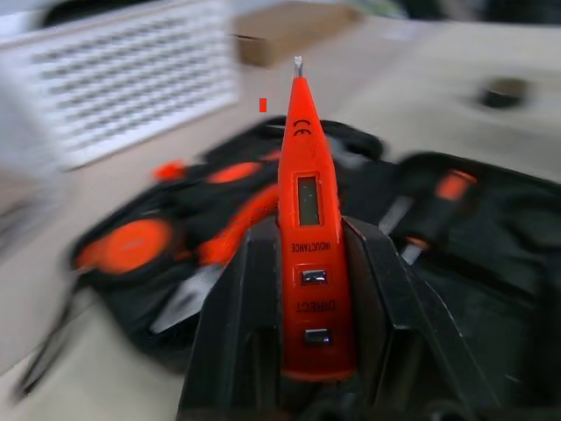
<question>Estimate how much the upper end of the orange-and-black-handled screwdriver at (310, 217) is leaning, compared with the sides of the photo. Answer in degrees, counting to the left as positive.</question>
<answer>4</answer>
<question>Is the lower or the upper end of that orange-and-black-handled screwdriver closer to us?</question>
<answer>Lower.</answer>
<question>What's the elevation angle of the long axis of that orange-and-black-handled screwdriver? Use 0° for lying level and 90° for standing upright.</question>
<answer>18°.</answer>
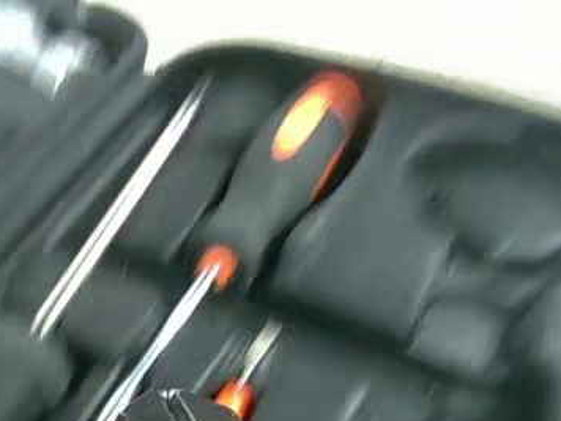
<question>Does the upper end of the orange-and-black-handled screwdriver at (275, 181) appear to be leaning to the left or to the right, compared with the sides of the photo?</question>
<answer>Right.</answer>
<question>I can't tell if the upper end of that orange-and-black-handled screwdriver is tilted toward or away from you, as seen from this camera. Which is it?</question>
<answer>Away.</answer>
